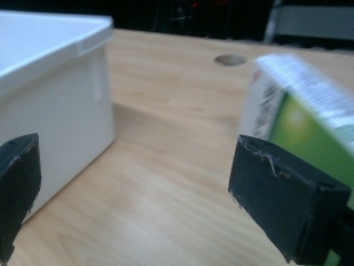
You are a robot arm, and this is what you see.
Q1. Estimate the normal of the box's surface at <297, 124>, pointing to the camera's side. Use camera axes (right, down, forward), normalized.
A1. x=-0.99, y=0.05, z=-0.15

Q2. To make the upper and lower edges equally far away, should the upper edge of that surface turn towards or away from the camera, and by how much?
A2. turn it away from the camera by 5 deg

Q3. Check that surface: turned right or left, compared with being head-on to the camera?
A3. left

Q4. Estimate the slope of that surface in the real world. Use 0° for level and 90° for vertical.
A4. 90 deg

